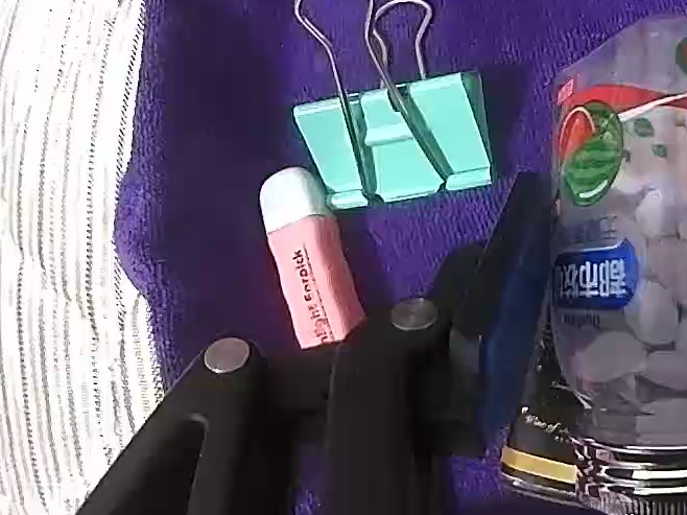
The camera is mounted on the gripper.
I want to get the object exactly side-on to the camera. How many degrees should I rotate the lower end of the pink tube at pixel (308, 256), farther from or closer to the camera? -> turn it farther from the camera by 17 degrees
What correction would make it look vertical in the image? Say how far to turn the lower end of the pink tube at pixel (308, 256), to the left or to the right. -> turn it left by 15 degrees
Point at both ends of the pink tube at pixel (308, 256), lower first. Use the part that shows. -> (333, 343) and (287, 168)
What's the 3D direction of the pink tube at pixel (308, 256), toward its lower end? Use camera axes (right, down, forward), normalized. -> x=0.25, y=0.93, z=-0.28
